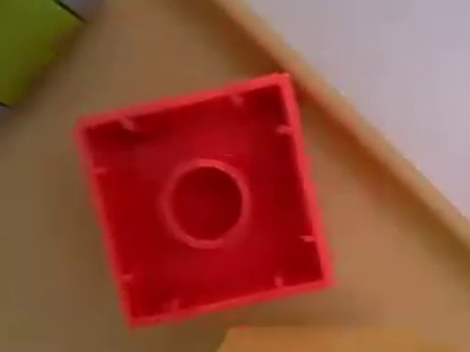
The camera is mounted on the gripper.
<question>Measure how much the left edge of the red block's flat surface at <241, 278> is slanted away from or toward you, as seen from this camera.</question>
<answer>12° away from me</answer>
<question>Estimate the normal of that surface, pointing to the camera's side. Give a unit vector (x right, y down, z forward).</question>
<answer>[-0.22, -0.04, -0.98]</answer>
